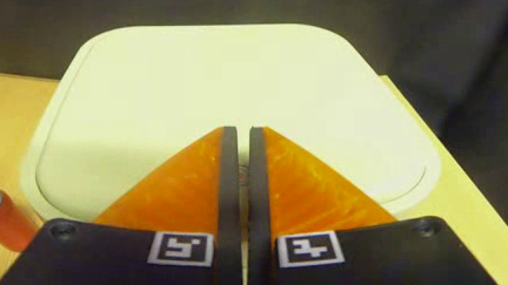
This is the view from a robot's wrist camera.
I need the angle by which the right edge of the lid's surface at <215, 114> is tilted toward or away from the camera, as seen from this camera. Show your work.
Normal (right, down, forward): x=0.05, y=-0.69, z=-0.73
Result: 0°
